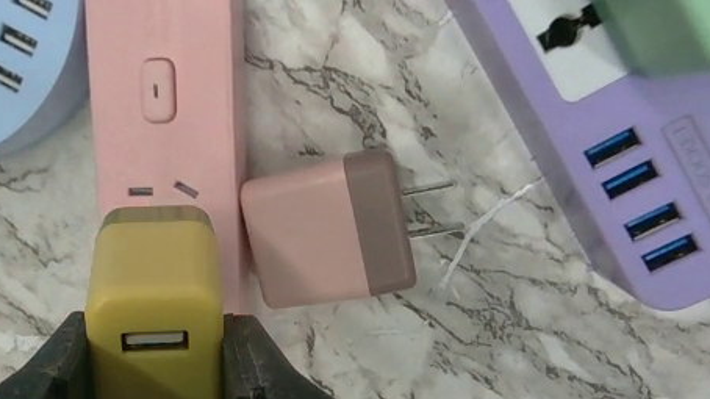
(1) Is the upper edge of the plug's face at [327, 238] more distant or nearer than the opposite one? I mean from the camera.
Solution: Nearer.
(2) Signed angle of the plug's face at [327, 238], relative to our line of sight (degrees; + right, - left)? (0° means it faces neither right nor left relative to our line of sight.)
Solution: -5
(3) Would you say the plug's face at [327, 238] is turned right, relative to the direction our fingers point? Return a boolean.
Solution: False
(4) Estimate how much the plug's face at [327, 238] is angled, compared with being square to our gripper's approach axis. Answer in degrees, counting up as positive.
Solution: 39
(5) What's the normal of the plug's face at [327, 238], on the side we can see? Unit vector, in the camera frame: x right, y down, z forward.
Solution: (-0.04, 0.12, -0.99)
